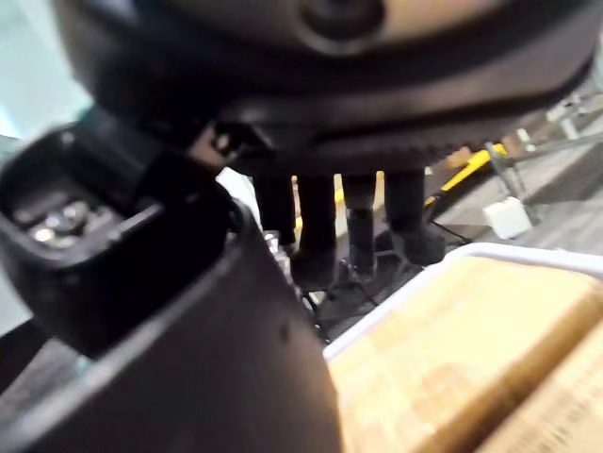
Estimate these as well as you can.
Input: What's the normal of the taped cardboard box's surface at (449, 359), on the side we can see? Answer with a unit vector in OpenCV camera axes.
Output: [-0.57, -0.81, -0.14]
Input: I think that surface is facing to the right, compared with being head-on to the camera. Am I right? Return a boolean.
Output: false
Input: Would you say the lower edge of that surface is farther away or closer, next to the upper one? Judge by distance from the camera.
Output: closer
